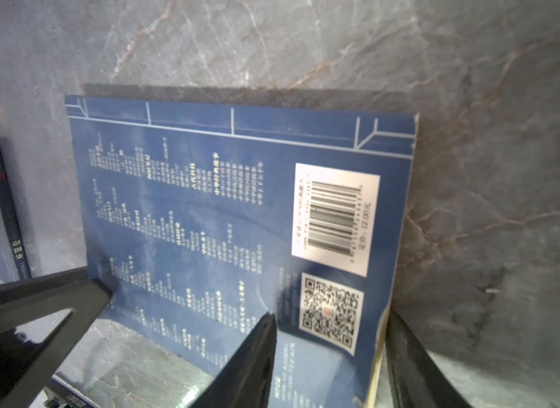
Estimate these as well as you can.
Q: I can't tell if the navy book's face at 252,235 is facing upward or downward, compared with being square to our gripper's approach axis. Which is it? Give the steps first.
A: Normal (right, down, forward): (-0.52, 0.19, -0.83)
Fingers: (0.18, -0.48, 0.86)
Result: Up.
